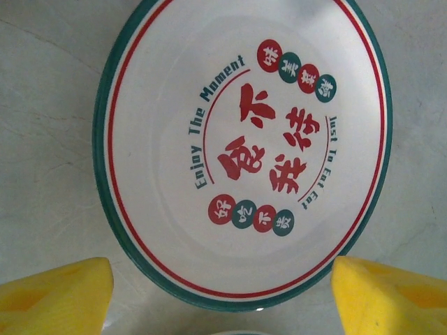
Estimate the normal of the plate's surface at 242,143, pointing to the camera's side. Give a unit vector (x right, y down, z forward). x=0.45, y=0.14, z=-0.88
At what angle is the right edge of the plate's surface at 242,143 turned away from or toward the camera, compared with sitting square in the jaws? 26 deg away from the camera.
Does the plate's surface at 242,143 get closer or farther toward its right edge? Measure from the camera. Farther.
